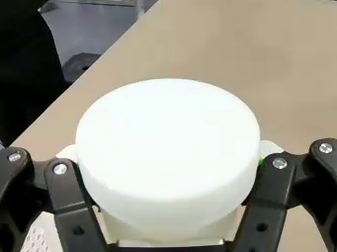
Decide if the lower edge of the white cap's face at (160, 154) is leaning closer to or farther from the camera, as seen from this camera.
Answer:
closer to the camera
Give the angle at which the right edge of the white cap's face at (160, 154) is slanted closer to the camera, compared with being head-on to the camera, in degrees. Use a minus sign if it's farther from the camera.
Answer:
6
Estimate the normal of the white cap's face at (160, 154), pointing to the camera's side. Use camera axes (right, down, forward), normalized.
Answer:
x=-0.06, y=-0.72, z=-0.69
